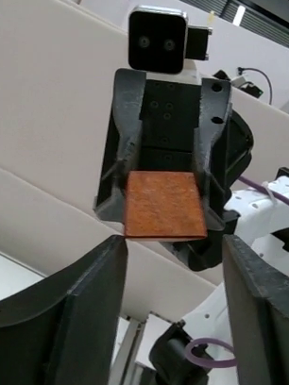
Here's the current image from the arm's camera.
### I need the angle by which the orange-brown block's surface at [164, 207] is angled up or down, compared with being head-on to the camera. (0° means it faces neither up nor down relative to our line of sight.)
46° up

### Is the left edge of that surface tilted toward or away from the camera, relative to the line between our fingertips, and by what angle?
4° toward

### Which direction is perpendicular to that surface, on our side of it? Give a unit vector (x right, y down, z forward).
[-0.02, -0.74, -0.67]

